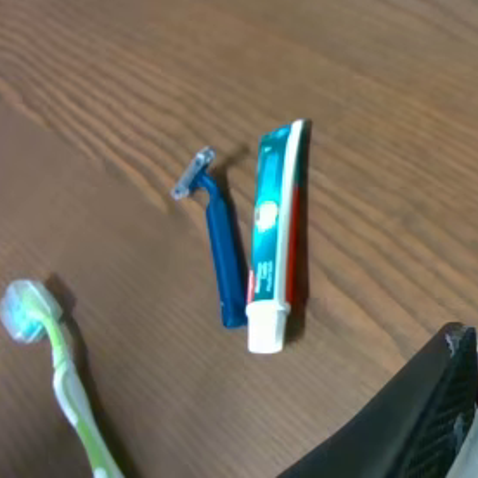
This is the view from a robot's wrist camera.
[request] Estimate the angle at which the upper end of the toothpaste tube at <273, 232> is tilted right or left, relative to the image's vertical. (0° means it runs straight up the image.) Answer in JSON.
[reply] {"direction": "right", "degrees": 4}
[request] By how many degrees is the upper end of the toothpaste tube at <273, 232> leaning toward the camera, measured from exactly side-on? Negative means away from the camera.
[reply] -28
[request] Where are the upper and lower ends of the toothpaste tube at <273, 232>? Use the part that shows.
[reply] <283, 118> and <264, 353>
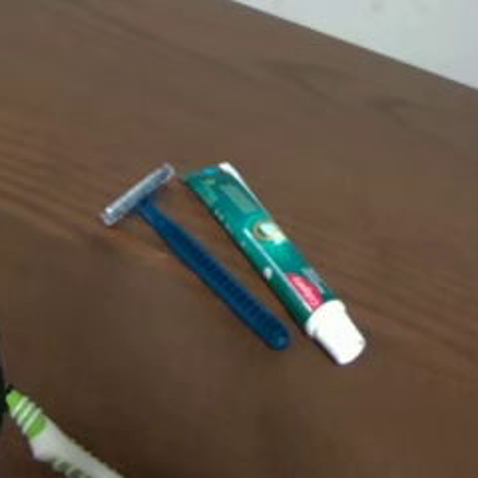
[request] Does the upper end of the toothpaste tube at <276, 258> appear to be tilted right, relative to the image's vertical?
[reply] Nope.
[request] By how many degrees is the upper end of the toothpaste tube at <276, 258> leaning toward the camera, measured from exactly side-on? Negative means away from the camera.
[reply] -33
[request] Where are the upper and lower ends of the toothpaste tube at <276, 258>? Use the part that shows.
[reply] <202, 163> and <354, 358>
